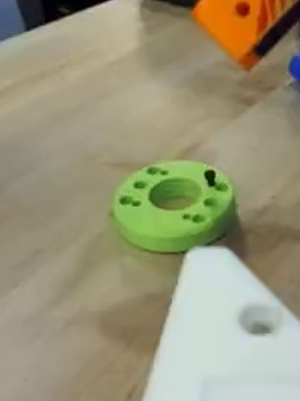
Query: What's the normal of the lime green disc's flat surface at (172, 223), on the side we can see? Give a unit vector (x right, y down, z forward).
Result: x=-0.13, y=-0.76, z=-0.64
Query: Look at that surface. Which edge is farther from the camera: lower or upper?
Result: the upper edge
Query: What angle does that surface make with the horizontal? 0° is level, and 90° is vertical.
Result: 1°
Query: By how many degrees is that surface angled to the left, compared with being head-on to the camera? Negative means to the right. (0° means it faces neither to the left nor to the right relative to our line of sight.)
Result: 9
